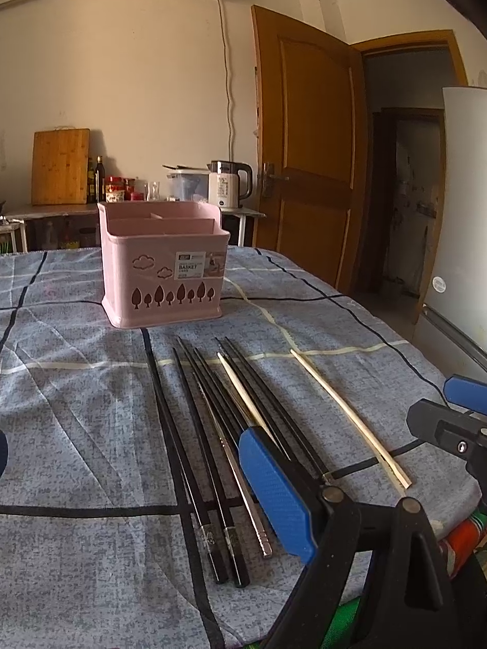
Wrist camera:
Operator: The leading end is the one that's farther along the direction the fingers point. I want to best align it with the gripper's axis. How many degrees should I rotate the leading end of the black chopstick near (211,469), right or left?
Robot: turn it 3° right
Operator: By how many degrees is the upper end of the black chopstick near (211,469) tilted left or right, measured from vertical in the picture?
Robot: 17° left
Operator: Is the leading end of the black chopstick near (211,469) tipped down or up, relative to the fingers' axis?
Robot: up
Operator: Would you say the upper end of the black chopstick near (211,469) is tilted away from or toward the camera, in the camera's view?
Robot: away
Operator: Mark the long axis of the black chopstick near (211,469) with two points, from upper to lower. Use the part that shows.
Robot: (173,349) and (244,587)
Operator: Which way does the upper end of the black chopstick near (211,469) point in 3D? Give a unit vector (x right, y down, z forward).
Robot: (-0.37, -0.48, 0.79)
